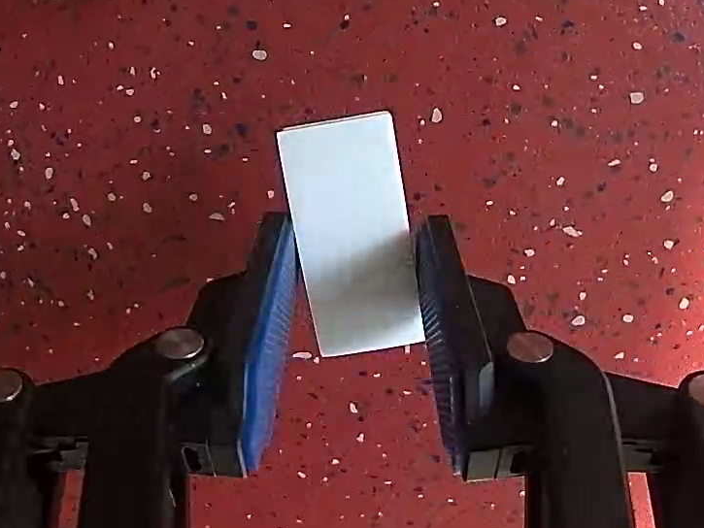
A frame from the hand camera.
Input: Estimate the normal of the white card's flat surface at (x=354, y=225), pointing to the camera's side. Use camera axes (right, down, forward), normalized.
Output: [0.05, 0.34, -0.94]
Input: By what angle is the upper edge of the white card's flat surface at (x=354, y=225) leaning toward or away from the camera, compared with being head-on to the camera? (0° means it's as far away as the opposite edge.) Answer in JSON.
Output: {"direction": "toward", "degrees": 16}
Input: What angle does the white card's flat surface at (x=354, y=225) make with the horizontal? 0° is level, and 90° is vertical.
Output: 12 degrees
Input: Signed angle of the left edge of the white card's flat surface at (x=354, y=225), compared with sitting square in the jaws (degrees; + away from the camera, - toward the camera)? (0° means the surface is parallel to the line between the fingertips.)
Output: -3
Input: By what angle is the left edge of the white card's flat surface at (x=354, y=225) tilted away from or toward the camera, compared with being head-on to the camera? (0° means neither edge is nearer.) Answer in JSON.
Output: {"direction": "toward", "degrees": 3}
